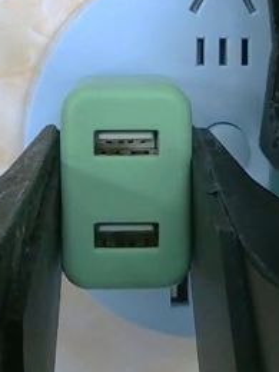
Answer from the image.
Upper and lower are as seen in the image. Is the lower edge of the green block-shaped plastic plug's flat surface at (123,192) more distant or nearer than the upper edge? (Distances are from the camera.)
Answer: more distant
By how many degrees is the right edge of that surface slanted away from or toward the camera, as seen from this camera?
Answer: away from the camera by 3 degrees
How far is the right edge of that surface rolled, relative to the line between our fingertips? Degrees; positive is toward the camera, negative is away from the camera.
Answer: -4
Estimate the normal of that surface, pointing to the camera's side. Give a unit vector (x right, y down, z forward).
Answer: x=0.07, y=0.20, z=-0.98
